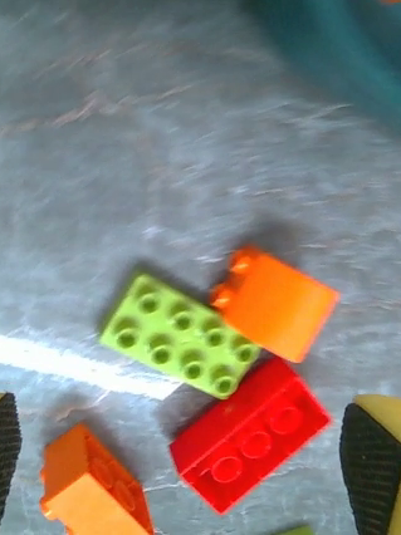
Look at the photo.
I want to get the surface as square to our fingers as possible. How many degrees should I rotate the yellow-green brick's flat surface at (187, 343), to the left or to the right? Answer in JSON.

{"turn": "left", "degrees": 16}

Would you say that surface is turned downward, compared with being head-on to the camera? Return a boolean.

True

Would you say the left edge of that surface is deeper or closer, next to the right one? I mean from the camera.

Closer

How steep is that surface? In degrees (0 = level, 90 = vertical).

1°

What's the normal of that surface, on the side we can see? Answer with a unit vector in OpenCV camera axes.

x=0.30, y=0.28, z=-0.91

